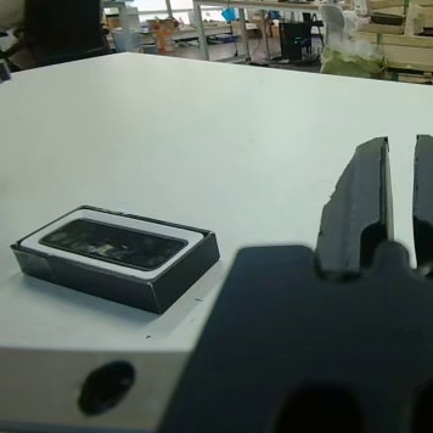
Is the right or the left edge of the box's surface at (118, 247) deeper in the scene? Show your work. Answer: Normal (right, down, forward): (-0.18, -0.84, -0.51)
Result: Left.
